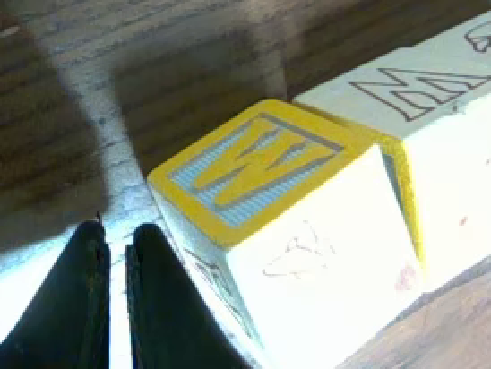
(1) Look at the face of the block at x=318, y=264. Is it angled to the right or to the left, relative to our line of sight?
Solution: Right
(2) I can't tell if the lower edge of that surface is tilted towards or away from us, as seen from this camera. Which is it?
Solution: Away
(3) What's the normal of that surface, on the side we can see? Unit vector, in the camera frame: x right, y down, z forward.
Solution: x=0.51, y=0.34, z=-0.79
